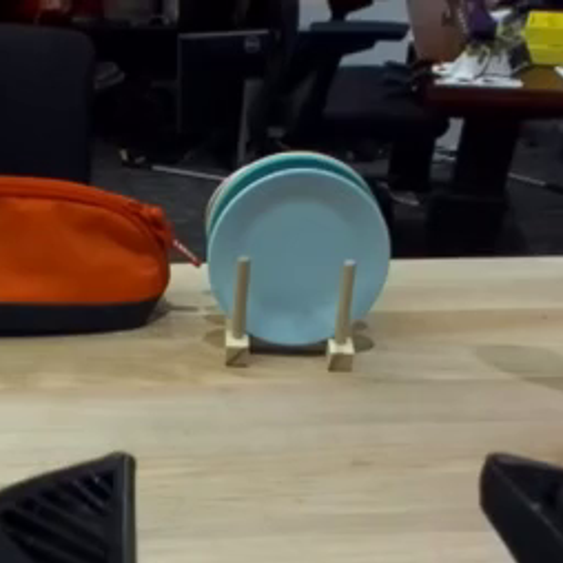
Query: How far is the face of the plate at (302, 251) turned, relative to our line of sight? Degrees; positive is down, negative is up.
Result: 15
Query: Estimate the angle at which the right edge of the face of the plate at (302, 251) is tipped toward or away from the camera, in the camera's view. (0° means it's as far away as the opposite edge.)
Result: away by 6°
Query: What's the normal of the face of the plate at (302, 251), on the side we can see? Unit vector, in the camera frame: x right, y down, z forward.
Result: [0.08, 0.30, -0.95]
